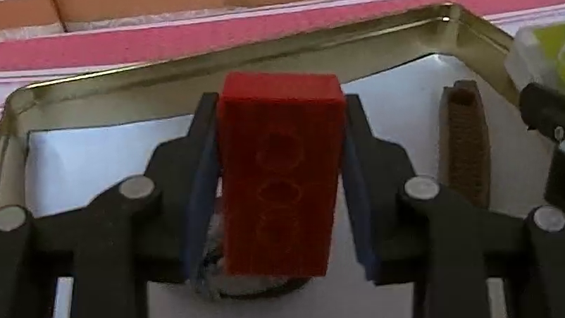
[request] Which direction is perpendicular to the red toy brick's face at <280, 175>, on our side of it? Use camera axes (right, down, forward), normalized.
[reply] [-0.03, 0.56, -0.83]
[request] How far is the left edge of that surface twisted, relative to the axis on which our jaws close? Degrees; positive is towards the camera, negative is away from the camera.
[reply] -3
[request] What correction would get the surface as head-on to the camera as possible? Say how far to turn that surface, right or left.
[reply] turn it right by 2 degrees
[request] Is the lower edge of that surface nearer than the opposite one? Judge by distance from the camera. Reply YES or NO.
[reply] NO
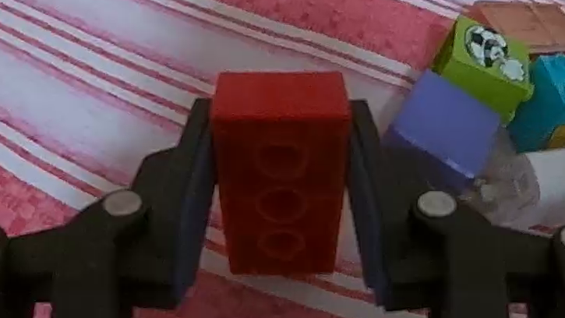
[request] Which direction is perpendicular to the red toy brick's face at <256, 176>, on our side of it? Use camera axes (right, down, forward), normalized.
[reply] [0.02, 0.61, -0.79]
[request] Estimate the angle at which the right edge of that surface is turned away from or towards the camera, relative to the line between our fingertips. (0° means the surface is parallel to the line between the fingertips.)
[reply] 0 degrees
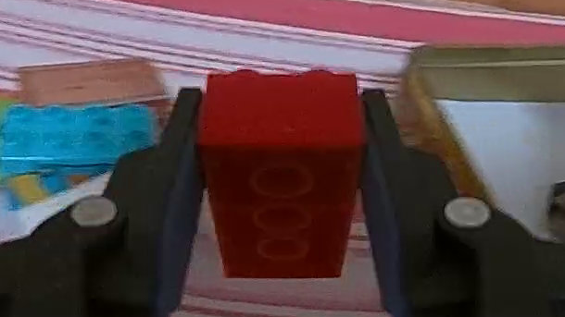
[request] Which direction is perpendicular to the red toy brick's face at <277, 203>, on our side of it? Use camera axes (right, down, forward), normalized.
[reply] [-0.02, 0.77, -0.64]
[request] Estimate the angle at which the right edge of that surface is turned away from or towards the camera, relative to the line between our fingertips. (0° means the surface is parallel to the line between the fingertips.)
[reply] towards the camera by 2 degrees
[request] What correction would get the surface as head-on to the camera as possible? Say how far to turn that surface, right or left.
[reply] turn it right by 2 degrees
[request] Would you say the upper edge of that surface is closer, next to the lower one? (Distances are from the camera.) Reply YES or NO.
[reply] YES
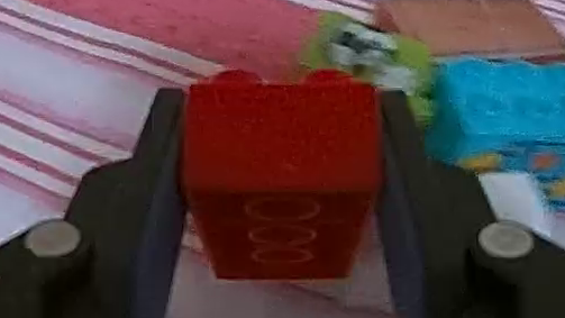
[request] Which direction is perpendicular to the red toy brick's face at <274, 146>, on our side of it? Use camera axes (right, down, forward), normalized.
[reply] [-0.01, -0.18, -0.98]
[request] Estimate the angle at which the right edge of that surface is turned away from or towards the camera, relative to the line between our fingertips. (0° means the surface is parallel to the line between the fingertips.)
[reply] towards the camera by 2 degrees
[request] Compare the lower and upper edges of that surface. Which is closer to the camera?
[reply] the lower edge
